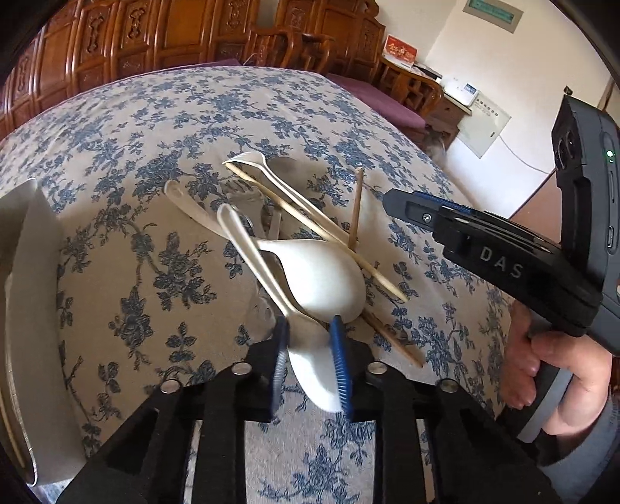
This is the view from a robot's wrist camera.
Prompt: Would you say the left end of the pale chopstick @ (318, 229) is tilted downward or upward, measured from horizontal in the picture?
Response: Up

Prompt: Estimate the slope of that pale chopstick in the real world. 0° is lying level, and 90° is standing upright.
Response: 1°

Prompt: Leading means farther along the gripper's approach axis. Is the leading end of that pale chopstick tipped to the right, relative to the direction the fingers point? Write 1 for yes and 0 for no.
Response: 0

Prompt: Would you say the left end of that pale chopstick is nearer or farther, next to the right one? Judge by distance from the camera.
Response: Farther

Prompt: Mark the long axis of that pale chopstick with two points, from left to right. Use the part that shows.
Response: (225, 163) and (408, 300)

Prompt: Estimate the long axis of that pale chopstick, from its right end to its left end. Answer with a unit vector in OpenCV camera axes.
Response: x=-0.78, y=-0.61, z=0.14

